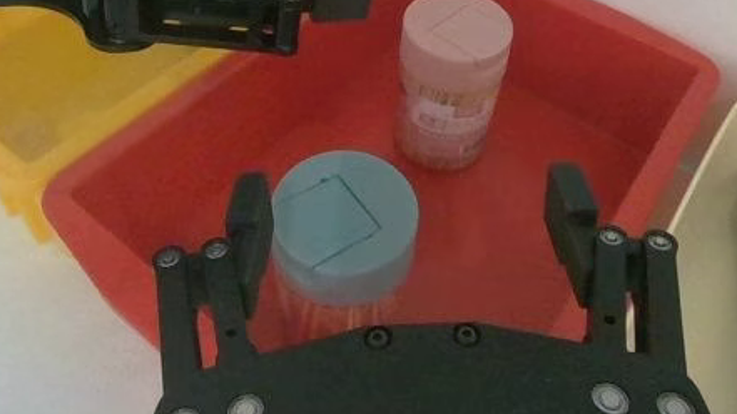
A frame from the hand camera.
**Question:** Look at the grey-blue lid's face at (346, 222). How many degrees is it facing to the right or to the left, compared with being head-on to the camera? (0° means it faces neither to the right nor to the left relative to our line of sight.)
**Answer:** 1 deg right

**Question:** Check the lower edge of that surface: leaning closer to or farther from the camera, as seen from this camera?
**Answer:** closer

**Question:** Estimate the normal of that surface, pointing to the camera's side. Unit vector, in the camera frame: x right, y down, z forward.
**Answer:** [0.04, -0.53, -0.85]

